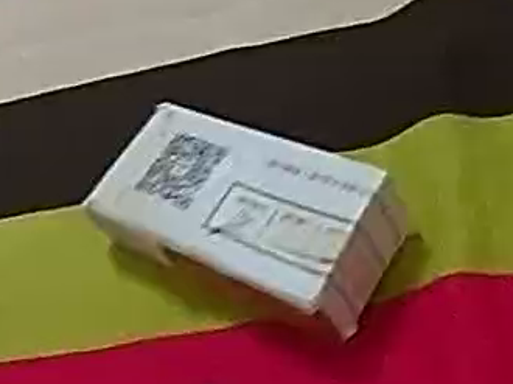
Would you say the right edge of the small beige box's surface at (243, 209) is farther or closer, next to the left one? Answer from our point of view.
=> Closer
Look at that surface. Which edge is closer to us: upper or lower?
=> Lower
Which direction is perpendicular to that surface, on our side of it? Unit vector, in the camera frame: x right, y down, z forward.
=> (-0.39, -0.59, -0.71)
